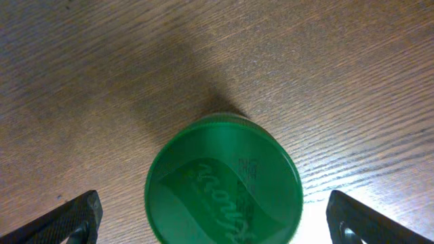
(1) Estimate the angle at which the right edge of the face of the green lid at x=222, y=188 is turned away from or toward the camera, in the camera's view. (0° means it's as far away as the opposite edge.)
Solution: Toward the camera by 2°.
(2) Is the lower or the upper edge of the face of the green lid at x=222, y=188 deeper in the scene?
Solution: The lower edge.
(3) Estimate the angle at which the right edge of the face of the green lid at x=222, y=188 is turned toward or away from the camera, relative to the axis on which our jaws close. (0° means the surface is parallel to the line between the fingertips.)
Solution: Toward the camera by 3°.
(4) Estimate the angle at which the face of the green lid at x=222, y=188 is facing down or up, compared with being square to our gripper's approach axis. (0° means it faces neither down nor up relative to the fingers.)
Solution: Up by 19°.
